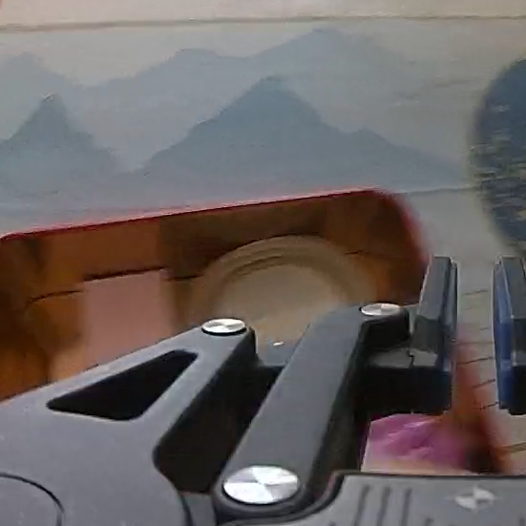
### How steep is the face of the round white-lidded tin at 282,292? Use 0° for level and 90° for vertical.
13 degrees

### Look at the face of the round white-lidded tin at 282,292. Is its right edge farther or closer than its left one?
Closer

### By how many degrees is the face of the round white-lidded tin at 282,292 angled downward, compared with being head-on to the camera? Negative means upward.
-33

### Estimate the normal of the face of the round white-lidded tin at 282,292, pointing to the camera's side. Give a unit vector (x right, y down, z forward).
[-0.24, -0.56, -0.79]

